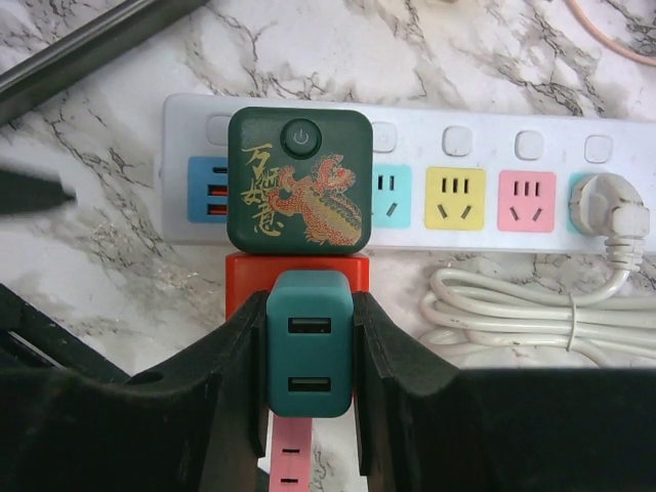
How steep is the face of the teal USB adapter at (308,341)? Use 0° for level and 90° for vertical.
5 degrees
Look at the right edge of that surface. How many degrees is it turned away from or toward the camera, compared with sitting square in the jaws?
0 degrees
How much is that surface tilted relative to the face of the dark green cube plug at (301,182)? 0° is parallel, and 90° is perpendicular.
6 degrees
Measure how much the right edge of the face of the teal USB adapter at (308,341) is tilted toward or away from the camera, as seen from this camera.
toward the camera by 4 degrees
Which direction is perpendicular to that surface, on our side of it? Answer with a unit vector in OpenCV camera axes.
(-0.01, 0.07, -1.00)
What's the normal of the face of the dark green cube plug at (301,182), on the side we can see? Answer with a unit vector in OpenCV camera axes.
(0.07, 0.00, -1.00)
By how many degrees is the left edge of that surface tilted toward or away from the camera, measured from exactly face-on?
0 degrees
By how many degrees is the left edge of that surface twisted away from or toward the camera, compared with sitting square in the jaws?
toward the camera by 4 degrees
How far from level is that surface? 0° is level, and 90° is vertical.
1 degree
